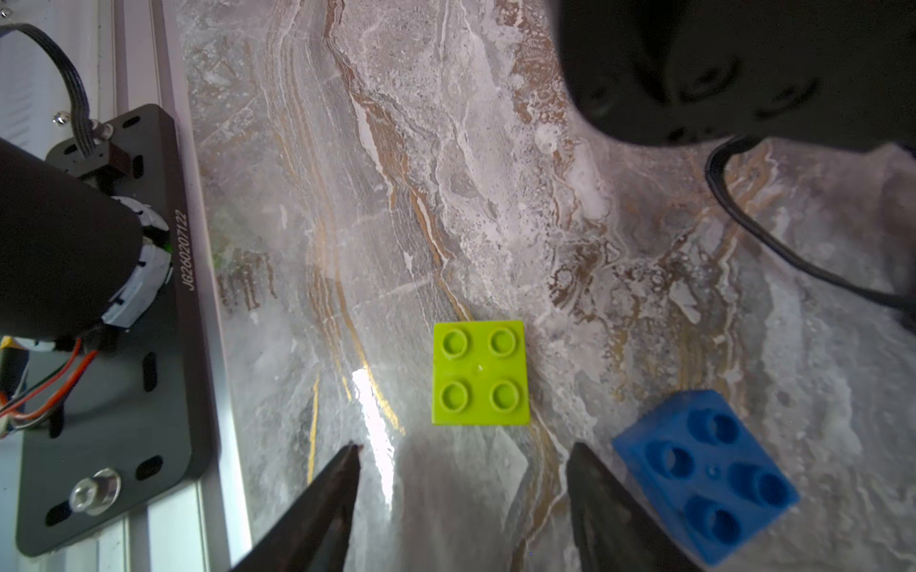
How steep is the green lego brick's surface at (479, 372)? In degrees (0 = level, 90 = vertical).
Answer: 1°
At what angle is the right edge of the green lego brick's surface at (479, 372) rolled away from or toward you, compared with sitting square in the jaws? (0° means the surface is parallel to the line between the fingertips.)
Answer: toward me by 6°
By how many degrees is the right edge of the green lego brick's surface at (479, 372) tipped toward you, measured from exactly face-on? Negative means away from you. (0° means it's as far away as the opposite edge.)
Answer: 2
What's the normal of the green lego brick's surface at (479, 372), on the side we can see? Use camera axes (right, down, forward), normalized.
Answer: [-0.10, -0.32, -0.94]
